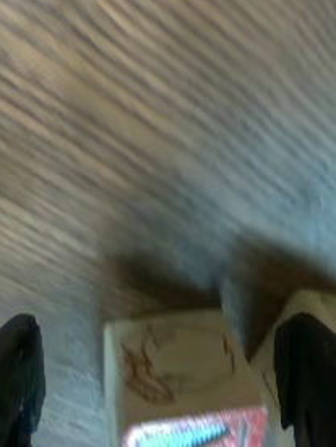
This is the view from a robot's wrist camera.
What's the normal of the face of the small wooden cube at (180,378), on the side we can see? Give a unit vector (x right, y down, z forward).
(0.05, -0.85, -0.53)
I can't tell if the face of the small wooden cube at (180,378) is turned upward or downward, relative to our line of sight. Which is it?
up
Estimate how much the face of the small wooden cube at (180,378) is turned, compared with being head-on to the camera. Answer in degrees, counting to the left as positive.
-5
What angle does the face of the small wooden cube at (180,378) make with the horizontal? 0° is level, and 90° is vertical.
87°
